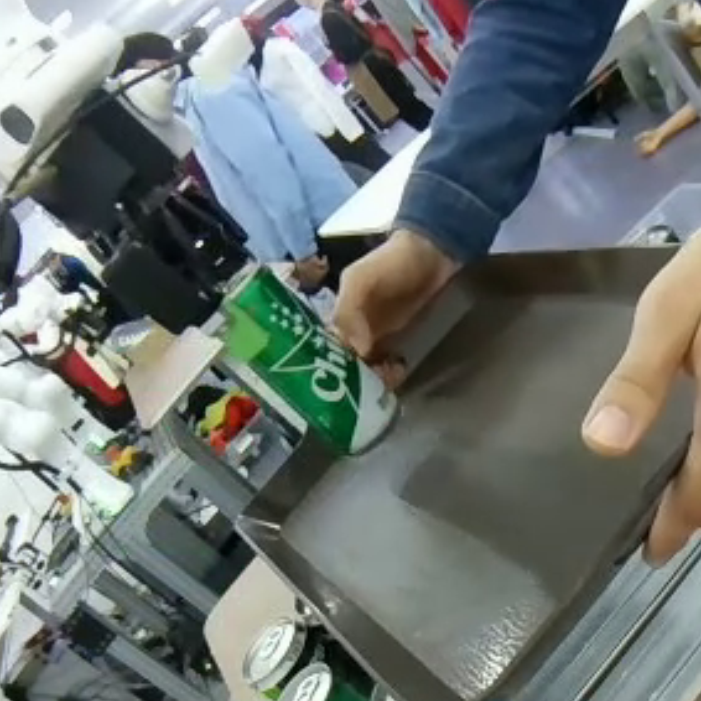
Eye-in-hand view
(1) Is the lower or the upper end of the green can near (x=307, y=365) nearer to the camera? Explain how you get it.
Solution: Ends: upper (x=236, y=292); lower (x=379, y=438)
Axis, lower to upper (right, down, forward): x=-0.62, y=-0.67, z=-0.41
Result: the upper end
